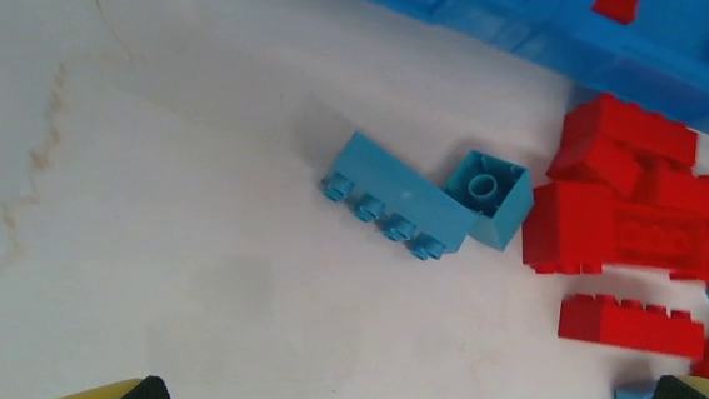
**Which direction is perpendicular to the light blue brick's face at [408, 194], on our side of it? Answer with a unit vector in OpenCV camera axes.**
(0.20, -0.13, -0.97)

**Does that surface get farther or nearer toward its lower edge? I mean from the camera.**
Nearer

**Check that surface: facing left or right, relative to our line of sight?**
Right

